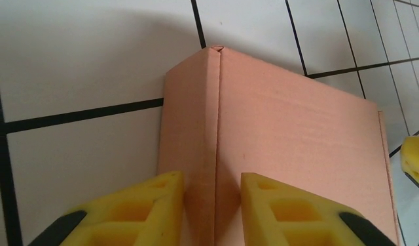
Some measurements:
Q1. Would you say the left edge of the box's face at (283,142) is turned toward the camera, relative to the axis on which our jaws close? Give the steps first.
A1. Normal (right, down, forward): [0.60, -0.12, -0.79]
Line between the fingertips: [1.00, 0.00, 0.00]
Result: Yep.

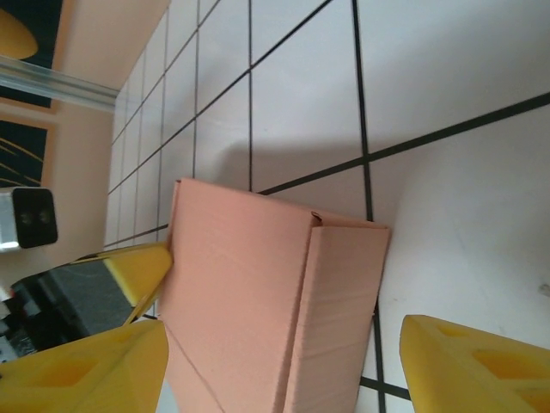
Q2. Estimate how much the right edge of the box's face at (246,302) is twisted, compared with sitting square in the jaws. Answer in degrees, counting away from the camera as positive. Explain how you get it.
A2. Normal (right, down, forward): [-0.80, -0.11, -0.59]
Line between the fingertips: [1.00, -0.02, -0.01]
Result: -52

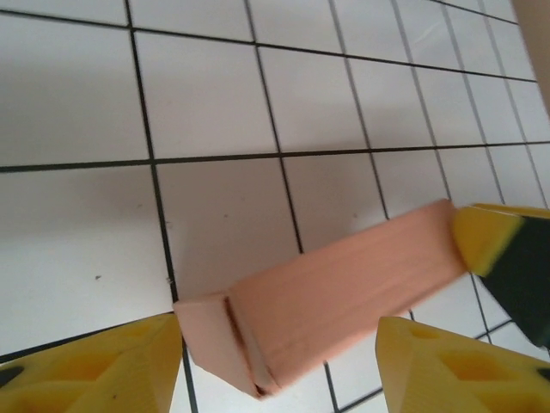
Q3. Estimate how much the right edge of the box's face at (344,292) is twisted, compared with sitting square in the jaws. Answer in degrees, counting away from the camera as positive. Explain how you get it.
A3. Normal (right, down, forward): [0.35, -0.46, -0.82]
Line between the fingertips: [1.00, 0.00, 0.00]
Result: 20

